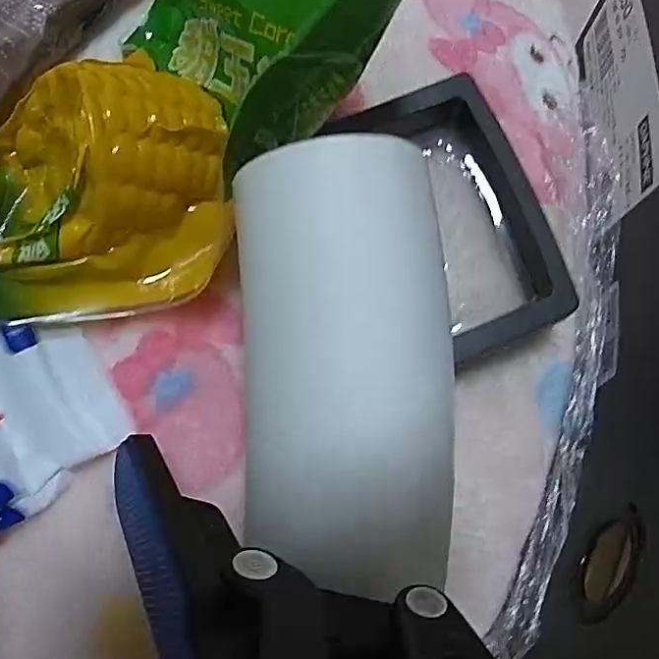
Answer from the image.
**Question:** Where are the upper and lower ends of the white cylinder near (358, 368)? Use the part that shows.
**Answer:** (336, 134) and (344, 603)

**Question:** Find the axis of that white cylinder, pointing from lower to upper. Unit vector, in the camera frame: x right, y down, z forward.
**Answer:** x=-0.05, y=-0.99, z=0.09

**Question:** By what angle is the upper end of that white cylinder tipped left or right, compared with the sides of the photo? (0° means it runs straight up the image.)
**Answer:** 1 degree left

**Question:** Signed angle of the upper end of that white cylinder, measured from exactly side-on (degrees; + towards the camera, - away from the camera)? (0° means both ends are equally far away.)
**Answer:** -2

